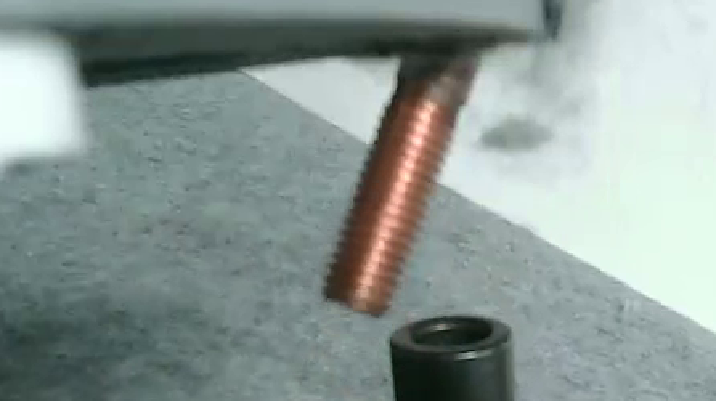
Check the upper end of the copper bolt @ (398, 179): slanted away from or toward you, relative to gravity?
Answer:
away
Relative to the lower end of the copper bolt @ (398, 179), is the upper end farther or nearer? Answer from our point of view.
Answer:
farther
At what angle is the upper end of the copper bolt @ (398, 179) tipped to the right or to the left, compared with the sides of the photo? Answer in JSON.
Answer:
{"direction": "right", "degrees": 21}
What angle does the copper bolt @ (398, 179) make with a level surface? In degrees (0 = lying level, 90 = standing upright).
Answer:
55 deg
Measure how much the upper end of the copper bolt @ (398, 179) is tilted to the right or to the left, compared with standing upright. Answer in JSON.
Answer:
{"direction": "right", "degrees": 5}
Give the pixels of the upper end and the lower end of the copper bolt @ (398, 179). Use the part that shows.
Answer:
(448, 45) and (349, 307)
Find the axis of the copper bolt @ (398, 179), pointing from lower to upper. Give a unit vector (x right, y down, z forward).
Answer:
x=0.36, y=-0.92, z=0.16
